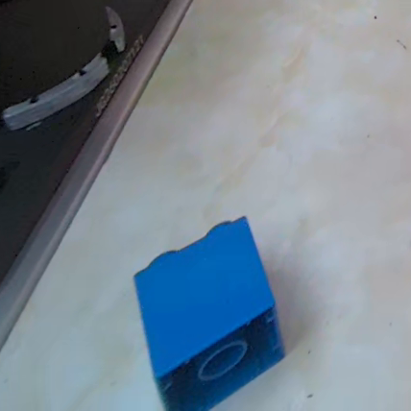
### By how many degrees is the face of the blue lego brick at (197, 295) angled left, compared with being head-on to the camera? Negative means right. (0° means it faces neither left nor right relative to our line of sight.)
13

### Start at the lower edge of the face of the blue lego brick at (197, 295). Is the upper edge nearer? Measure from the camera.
no

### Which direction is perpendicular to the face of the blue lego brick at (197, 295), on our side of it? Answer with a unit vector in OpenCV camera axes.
x=-0.18, y=-0.58, z=-0.79

